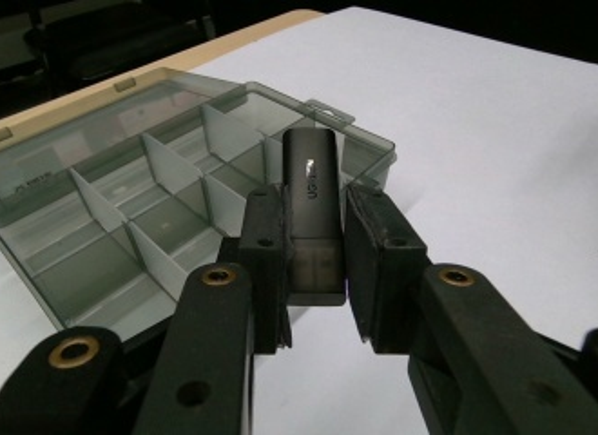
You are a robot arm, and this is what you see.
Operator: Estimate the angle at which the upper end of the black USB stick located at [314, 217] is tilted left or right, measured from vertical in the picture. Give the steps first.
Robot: Ends: upper [307, 128]; lower [320, 306]
Result: Left by 4 degrees.
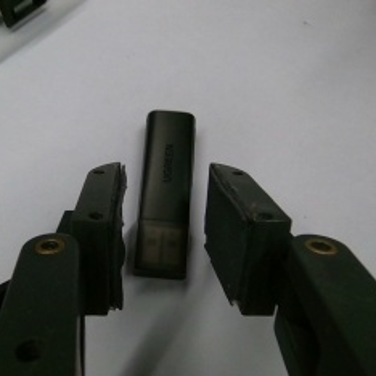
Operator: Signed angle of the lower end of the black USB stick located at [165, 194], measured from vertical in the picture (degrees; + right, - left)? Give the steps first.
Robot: Ends: lower [158, 277]; upper [171, 112]
Result: -5
